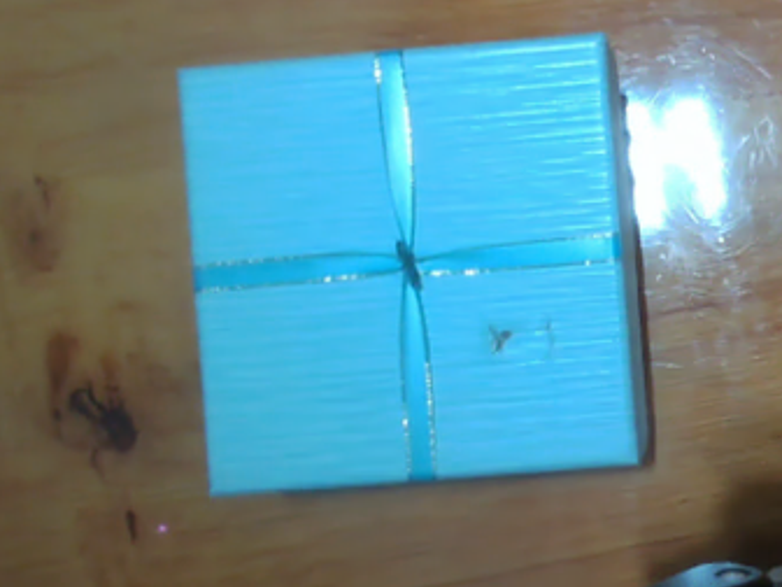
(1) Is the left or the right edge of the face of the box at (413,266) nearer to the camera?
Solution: The right edge.
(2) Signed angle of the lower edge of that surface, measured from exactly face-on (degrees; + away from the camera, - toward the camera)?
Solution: -1
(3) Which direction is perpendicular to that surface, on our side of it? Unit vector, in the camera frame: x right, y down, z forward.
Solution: [-0.29, 0.00, -0.96]
